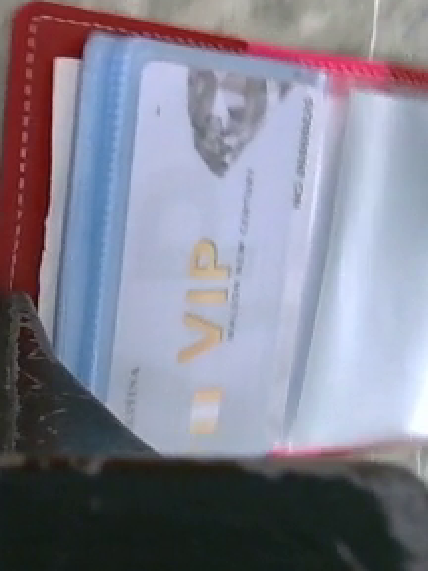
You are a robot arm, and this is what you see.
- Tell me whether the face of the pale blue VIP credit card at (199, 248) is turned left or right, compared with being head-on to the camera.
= right
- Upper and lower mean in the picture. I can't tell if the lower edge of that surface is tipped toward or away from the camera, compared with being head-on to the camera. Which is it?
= away from the camera
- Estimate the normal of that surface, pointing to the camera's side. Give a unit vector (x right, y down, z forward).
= (0.65, 0.22, -0.73)
